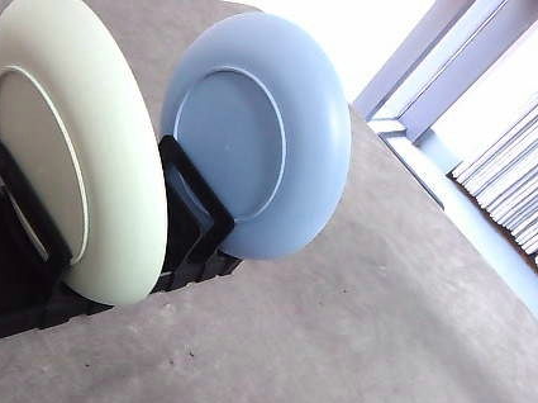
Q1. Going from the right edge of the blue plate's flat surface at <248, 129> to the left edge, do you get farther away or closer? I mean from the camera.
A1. farther away

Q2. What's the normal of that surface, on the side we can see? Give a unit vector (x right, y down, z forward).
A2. (-0.65, 0.14, -0.75)

